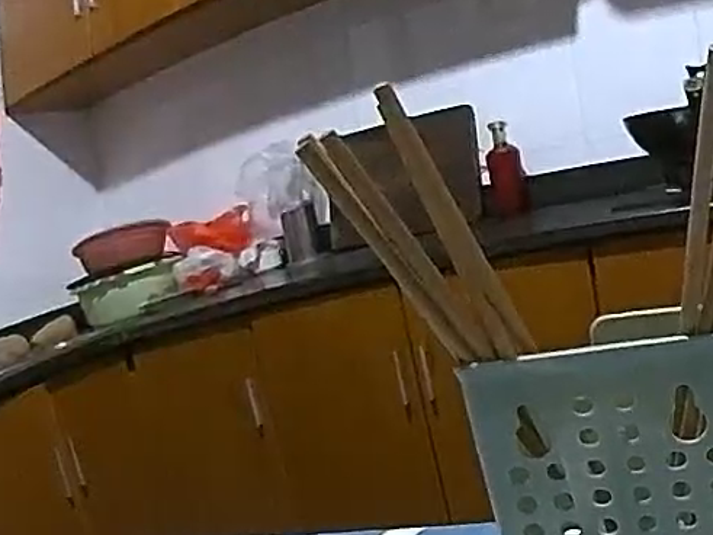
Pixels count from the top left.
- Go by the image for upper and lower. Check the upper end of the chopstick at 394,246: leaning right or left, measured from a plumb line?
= Left
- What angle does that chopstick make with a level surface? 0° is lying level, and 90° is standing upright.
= 62 degrees
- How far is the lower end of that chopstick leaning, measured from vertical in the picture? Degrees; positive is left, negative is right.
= -36
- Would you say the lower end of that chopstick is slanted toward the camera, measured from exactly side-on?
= No
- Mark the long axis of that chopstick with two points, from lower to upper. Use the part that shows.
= 477,361 and 313,131
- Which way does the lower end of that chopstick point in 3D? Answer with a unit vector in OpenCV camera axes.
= (0.59, 0.77, 0.25)
